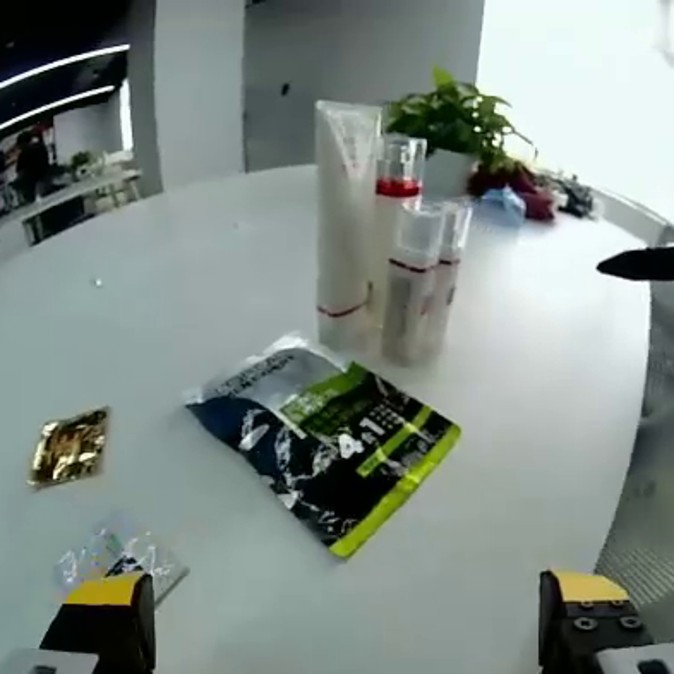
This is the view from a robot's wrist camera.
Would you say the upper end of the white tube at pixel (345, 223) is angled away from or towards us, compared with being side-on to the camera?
Towards
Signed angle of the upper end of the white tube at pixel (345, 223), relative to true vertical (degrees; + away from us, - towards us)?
2
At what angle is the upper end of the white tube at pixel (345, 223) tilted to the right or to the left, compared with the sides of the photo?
Right by 1°
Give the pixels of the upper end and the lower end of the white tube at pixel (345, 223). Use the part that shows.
(347, 101) and (342, 348)
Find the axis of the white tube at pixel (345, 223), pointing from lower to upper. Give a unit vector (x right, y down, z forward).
[0.01, -0.84, -0.54]
